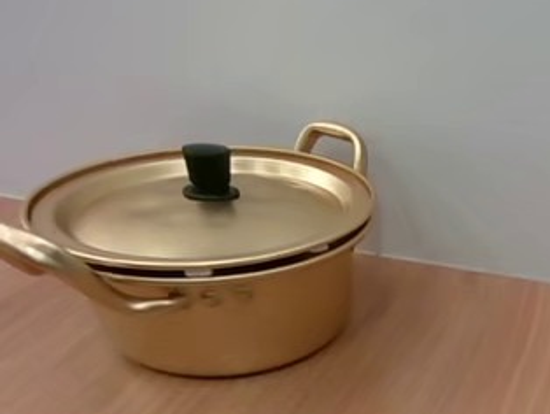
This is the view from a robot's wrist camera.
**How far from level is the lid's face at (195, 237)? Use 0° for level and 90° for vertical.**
2 deg

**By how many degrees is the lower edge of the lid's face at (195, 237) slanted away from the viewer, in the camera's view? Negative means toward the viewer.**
-69

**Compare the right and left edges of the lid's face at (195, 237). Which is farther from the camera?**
left

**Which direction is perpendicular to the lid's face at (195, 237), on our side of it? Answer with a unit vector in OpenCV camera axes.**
(-0.08, -0.94, -0.33)

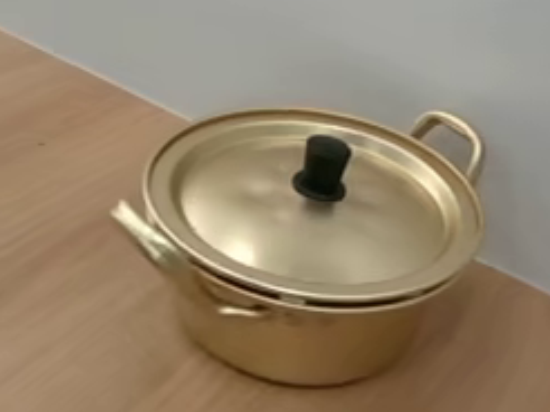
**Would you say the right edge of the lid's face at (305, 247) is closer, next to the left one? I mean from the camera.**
nope

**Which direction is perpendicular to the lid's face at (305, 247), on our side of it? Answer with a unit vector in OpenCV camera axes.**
(0.11, -0.82, -0.55)

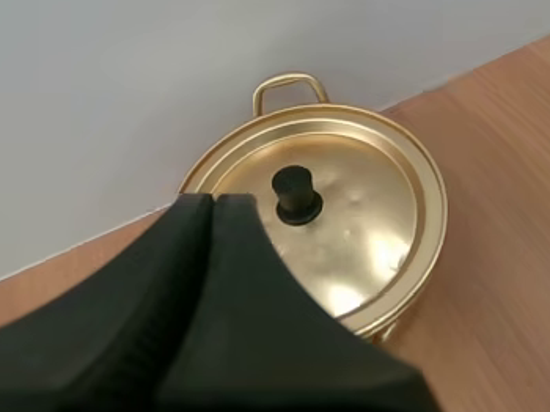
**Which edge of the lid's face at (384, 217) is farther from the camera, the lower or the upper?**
upper

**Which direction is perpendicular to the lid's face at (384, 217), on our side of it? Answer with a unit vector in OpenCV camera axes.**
(-0.21, -0.61, -0.76)

